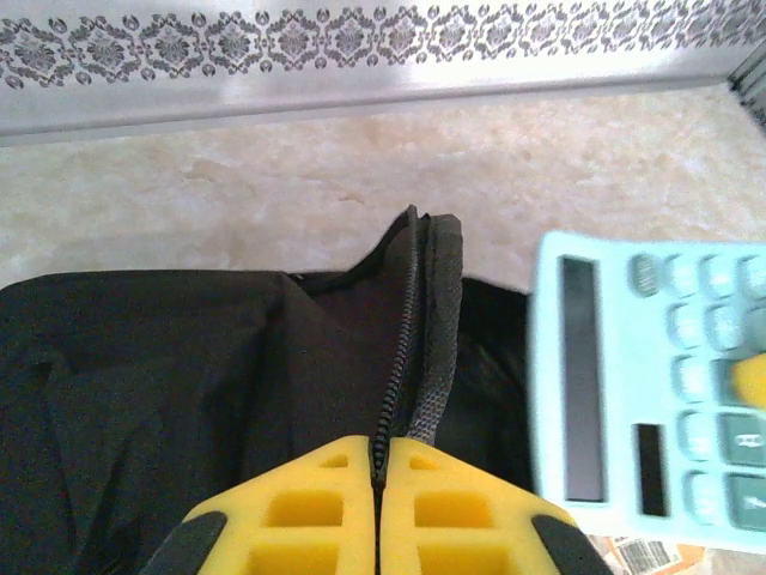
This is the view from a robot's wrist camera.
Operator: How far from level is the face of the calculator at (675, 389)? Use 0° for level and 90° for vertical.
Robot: 19°
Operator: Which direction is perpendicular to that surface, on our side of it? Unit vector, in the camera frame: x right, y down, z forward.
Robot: [-0.13, -0.29, -0.95]
